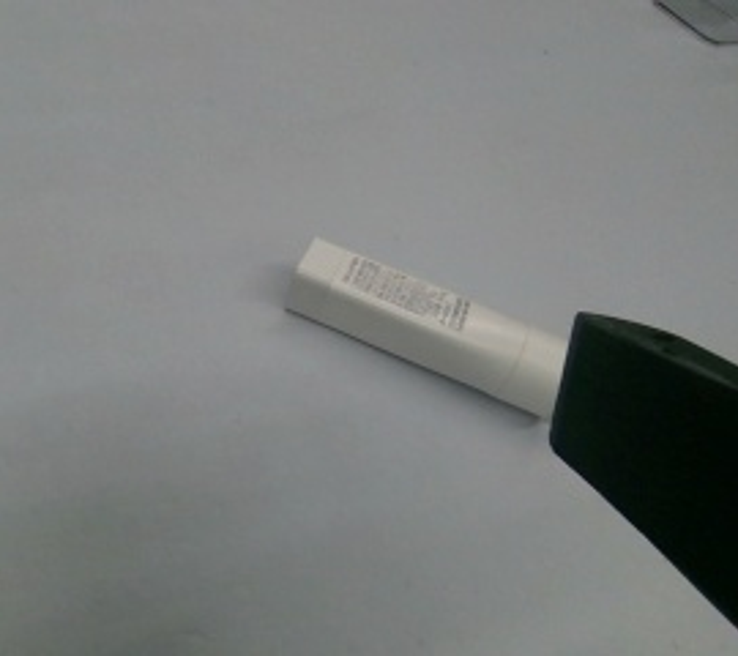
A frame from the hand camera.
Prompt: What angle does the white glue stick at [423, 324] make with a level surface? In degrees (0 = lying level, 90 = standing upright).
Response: 4°

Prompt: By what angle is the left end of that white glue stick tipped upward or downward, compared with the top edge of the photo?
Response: up by 25°

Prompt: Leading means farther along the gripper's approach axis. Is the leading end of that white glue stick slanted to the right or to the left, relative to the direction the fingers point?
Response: left

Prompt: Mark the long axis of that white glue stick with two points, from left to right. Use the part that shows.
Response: [298, 266] and [563, 390]

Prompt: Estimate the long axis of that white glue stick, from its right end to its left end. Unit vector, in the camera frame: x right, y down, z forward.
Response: (-0.90, -0.44, 0.05)

